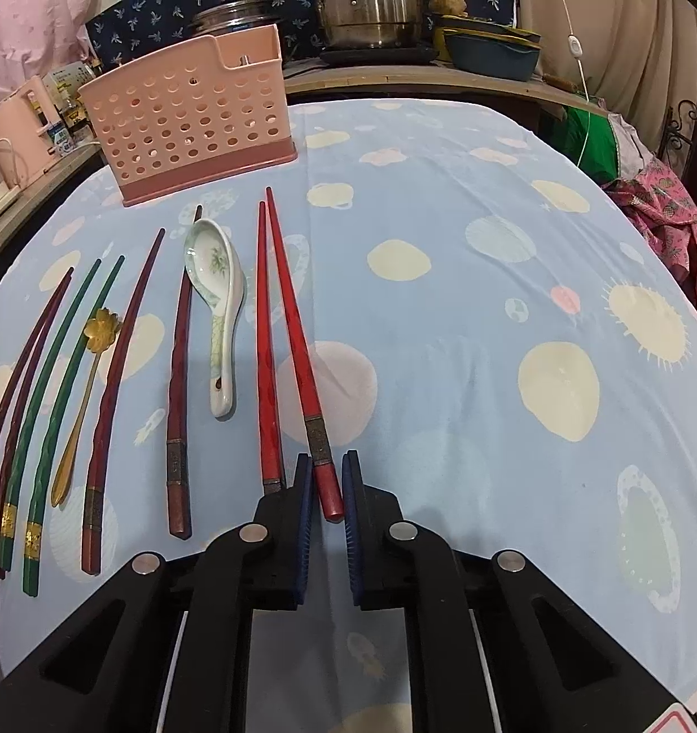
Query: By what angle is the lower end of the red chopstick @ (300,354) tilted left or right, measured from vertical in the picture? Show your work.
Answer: Ends: lower (336,521); upper (268,186)
Result: 12° right
